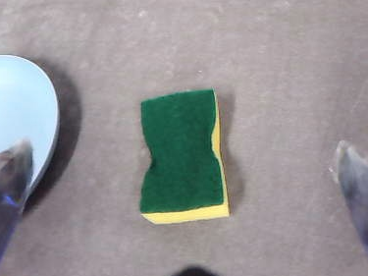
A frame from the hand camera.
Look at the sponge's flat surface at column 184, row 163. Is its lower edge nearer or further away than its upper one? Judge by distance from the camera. nearer
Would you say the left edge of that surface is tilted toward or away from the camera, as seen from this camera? away
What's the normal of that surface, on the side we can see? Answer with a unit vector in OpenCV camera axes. (-0.22, -0.39, -0.89)
